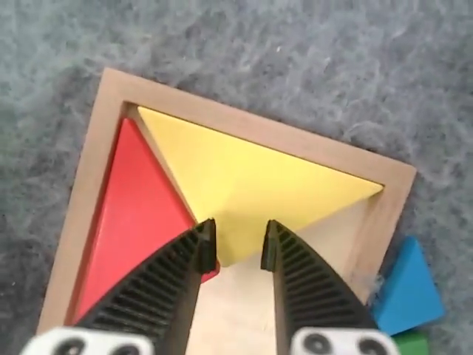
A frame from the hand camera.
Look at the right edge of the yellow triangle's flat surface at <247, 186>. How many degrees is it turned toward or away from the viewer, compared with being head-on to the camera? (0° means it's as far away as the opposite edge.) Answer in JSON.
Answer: {"direction": "none", "degrees": 0}
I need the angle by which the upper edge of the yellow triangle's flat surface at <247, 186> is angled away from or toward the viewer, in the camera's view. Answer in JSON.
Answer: {"direction": "toward", "degrees": 6}
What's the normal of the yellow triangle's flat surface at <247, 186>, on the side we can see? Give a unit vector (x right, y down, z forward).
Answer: x=-0.03, y=0.08, z=-1.00
